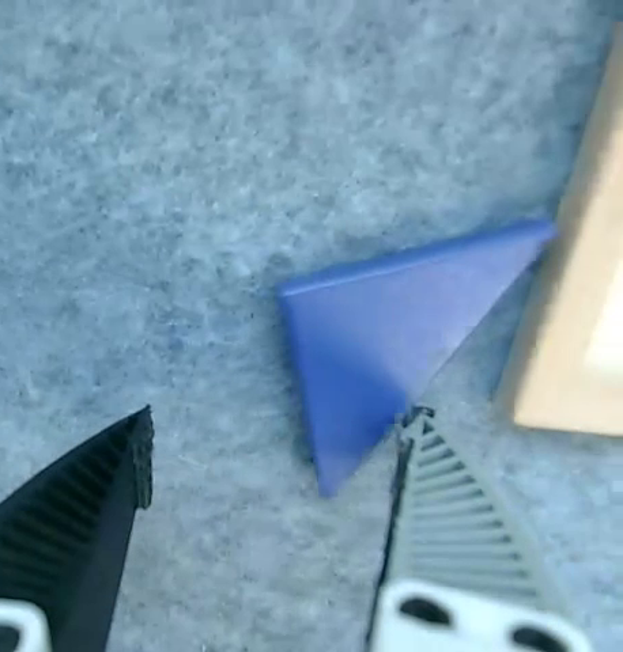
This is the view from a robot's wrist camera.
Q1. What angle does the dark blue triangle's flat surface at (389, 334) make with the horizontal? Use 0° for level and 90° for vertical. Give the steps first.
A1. Normal (right, down, forward): x=0.21, y=0.40, z=-0.89
Up: x=0.16, y=0.37, z=-0.91
Result: 3 degrees.

